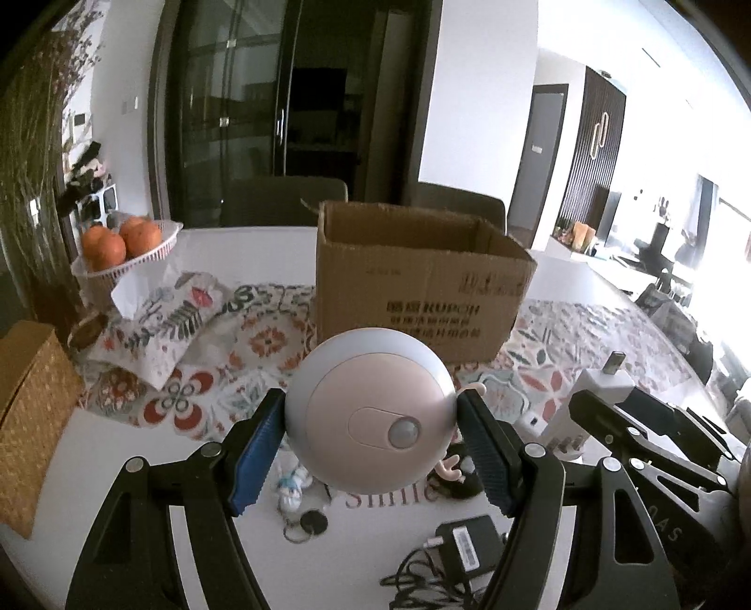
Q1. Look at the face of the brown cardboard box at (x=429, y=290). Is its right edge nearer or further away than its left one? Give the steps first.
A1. Normal (right, down, forward): x=0.10, y=0.58, z=-0.81
Result: Further away.

